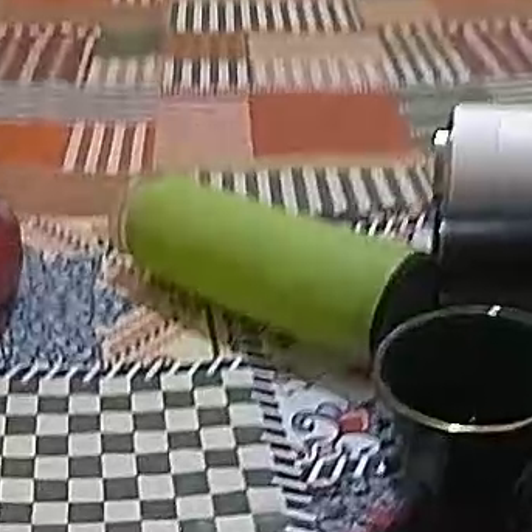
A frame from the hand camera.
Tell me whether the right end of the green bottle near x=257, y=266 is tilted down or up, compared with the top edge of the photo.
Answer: Down.
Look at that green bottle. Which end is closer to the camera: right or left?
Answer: The right end.
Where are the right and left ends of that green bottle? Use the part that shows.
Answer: x=394, y=318 and x=123, y=208
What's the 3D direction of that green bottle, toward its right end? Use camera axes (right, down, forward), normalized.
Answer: (0.78, 0.32, -0.54)
